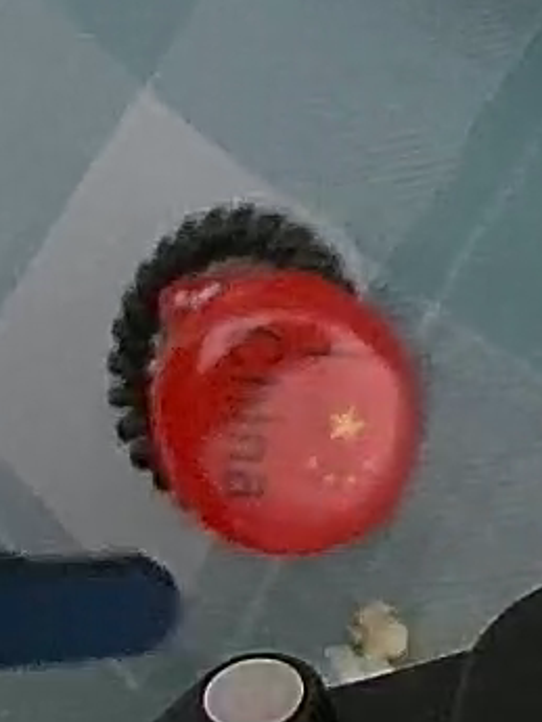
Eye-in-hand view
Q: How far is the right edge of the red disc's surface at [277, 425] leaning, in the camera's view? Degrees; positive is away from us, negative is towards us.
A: 6
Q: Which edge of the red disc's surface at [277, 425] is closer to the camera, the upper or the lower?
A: The upper edge.
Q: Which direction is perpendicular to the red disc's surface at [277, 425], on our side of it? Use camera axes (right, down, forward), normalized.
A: x=0.10, y=0.19, z=-0.98
